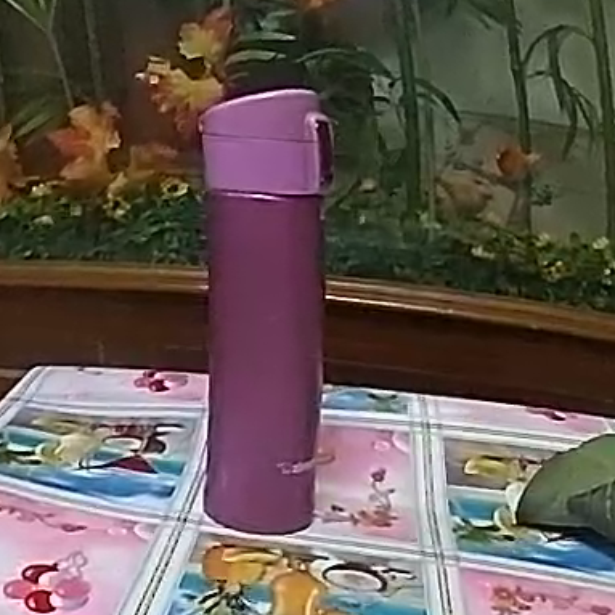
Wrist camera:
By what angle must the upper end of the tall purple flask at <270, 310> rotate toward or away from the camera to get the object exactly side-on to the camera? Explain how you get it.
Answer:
Ends: upper <264, 87>; lower <256, 533>
Axis, lower to upper (right, down, forward): x=0.07, y=-0.98, z=-0.20
Result: turn it 13 degrees away from the camera
